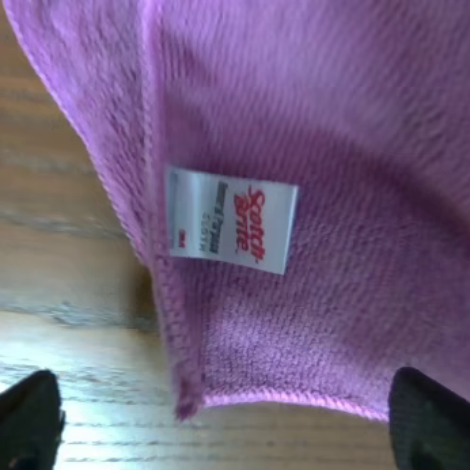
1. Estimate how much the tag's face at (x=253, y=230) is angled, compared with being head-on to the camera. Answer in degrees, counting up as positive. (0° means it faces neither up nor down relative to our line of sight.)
-6
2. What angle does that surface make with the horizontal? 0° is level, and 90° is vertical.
18°.
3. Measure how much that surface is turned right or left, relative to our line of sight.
12° left.
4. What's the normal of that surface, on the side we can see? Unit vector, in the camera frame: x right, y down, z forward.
x=-0.25, y=0.11, z=-0.96
